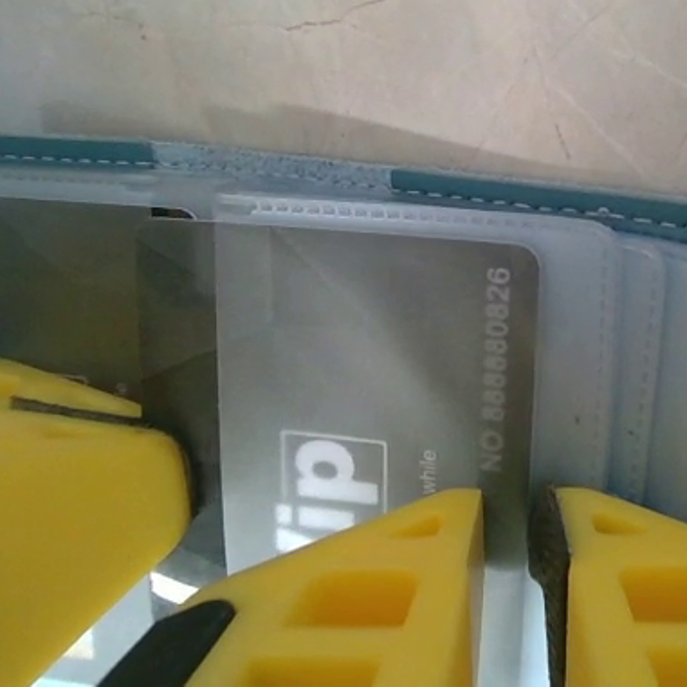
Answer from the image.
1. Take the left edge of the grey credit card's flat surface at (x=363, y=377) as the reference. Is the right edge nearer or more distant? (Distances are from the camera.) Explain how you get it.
Normal (right, down, forward): x=-0.48, y=0.32, z=-0.82
Result: nearer
